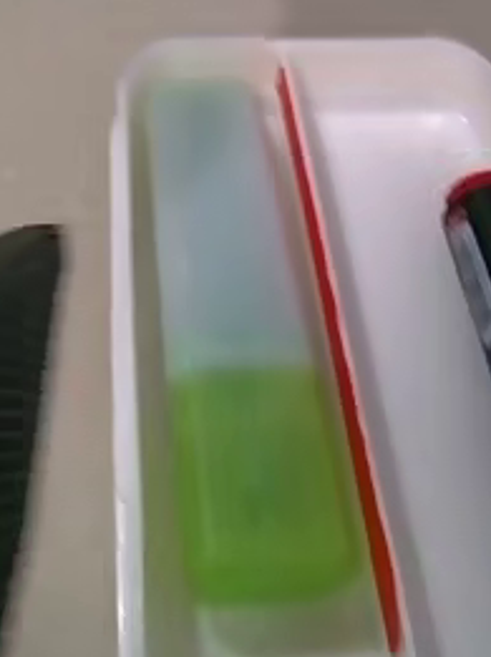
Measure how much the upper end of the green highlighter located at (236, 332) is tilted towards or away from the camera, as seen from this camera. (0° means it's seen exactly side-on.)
36 deg away from the camera
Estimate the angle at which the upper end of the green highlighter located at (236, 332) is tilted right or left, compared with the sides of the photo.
7 deg left
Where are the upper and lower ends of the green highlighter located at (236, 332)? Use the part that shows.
(203, 75) and (272, 606)
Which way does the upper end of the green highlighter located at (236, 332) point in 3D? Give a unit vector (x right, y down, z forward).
(-0.11, -0.82, 0.56)
